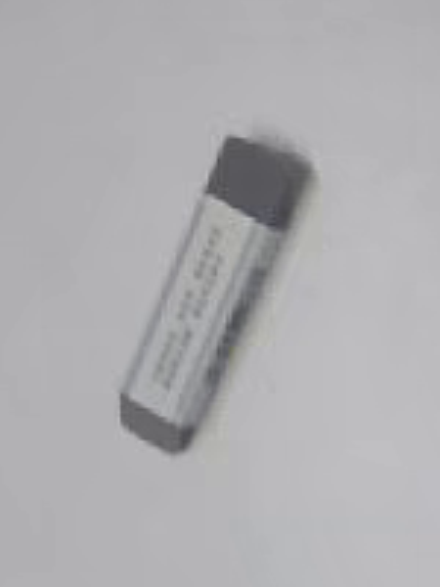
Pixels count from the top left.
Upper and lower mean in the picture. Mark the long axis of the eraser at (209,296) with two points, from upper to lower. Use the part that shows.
(272,144) and (147,442)

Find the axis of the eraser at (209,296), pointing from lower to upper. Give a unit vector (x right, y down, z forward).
[0.40, -0.90, -0.17]

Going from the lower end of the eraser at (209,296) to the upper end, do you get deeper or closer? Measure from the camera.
closer

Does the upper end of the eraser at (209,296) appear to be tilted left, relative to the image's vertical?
no

